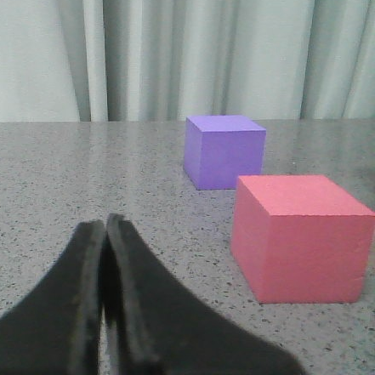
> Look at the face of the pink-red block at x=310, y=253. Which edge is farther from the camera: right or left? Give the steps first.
Normal (right, down, forward): [0.16, 0.40, -0.91]
Result: the right edge
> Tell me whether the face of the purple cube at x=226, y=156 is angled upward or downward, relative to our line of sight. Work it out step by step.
Normal (right, down, forward): [0.23, 0.42, -0.88]
Result: downward
